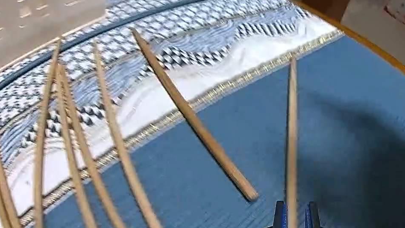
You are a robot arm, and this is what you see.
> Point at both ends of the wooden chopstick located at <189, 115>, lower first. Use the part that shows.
<255, 199> and <132, 28>
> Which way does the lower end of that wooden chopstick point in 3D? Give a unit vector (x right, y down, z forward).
x=0.50, y=0.63, z=-0.59
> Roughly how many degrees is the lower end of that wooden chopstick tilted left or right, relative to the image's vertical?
36 deg right
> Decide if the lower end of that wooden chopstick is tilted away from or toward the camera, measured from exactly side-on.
toward the camera
